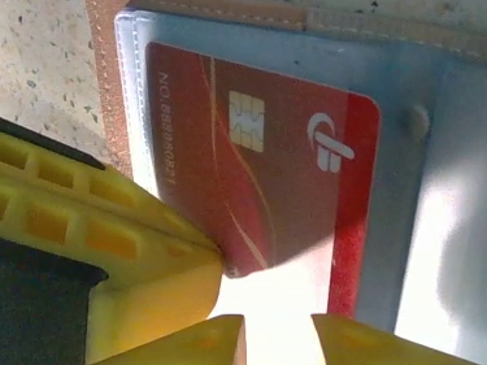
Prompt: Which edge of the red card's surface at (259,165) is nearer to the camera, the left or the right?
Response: Right

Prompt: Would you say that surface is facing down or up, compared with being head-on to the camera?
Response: Down

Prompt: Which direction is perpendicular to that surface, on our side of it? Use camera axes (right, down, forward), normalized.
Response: x=-0.61, y=0.39, z=-0.69

